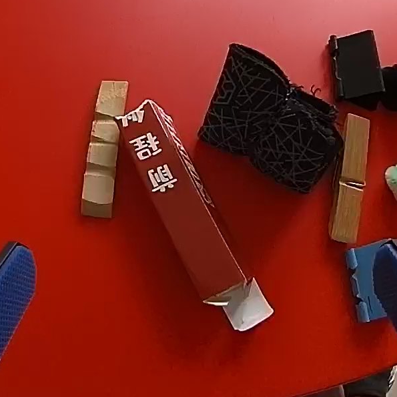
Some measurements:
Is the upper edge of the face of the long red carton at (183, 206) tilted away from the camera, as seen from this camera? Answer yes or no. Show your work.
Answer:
Normal (right, down, forward): [0.04, -0.27, -0.96]
Result: Yes
